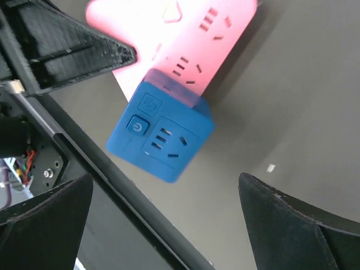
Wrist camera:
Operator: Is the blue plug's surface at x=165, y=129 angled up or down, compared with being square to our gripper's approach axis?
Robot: Up
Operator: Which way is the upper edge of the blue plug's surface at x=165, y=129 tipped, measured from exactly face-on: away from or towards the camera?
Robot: Towards
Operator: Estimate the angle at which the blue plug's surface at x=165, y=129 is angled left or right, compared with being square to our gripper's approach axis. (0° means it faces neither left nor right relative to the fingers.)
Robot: 3 degrees left
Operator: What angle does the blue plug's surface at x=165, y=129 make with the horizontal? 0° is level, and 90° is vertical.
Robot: 30 degrees
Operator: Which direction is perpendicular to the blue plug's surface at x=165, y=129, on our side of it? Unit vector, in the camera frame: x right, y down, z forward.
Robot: x=0.00, y=0.30, z=-0.95
